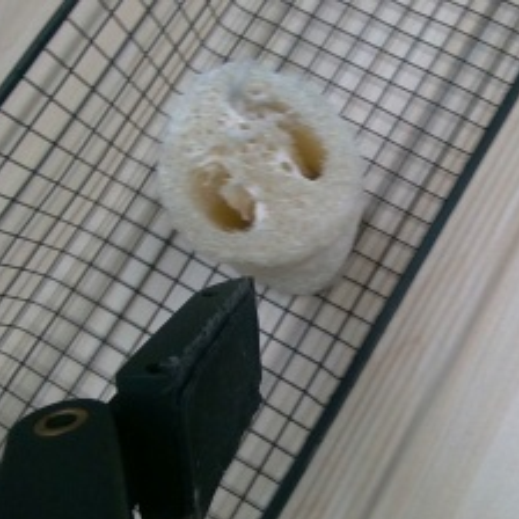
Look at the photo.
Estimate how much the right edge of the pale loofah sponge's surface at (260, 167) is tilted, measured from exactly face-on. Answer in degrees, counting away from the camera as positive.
-10
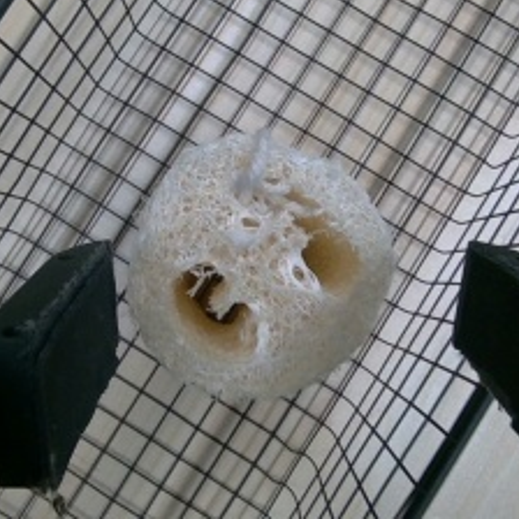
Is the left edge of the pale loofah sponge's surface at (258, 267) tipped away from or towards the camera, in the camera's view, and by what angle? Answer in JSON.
{"direction": "towards", "degrees": 4}
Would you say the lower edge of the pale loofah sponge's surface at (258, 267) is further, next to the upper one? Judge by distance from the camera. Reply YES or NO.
YES
